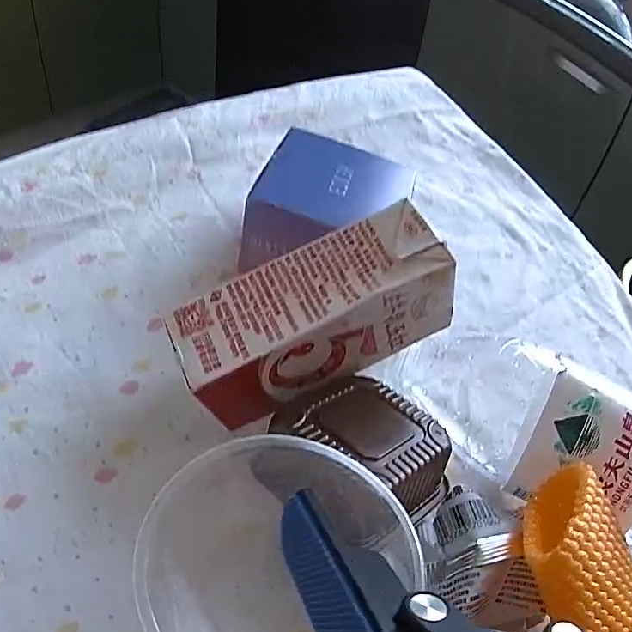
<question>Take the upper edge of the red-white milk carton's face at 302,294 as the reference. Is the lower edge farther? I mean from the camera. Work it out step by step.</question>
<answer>Normal (right, down, forward): (-0.13, -0.47, -0.88)
Result: no</answer>
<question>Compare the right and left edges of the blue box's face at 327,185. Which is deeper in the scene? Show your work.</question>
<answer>Normal (right, down, forward): (0.22, -0.61, -0.76)
Result: the right edge</answer>
